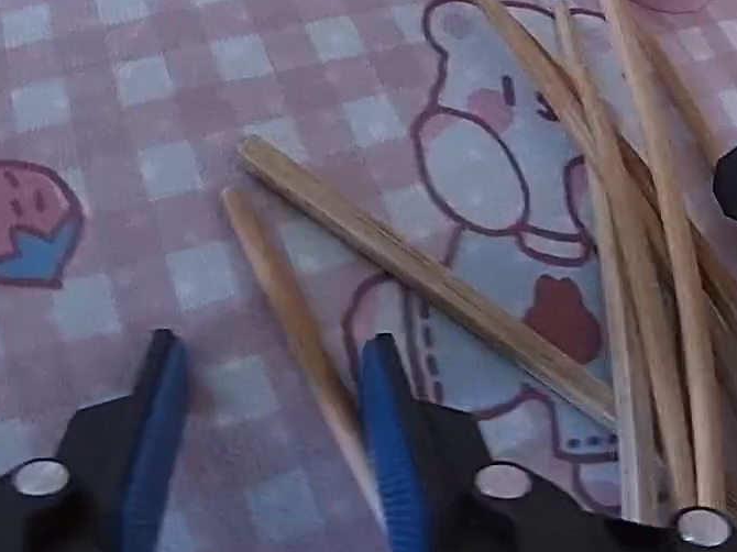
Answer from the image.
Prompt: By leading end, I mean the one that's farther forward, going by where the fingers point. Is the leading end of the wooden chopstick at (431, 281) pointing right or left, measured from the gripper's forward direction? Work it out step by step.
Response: Ends: left (239, 145); right (620, 416)
Axis, right to left (right, down, forward): (-0.81, -0.58, 0.00)
Fingers: (-0.14, -0.39, 0.91)
Result: left

